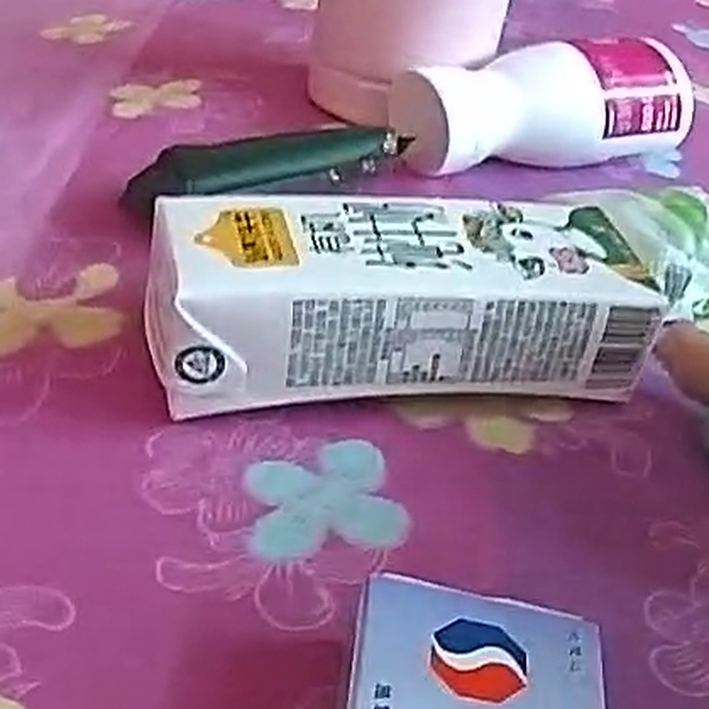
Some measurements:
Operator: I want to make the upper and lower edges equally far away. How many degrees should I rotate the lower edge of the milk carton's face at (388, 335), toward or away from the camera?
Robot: Turn it 32 degrees toward the camera
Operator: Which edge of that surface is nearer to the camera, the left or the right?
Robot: Left
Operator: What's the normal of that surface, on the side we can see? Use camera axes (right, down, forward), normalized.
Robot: x=0.23, y=0.53, z=-0.82
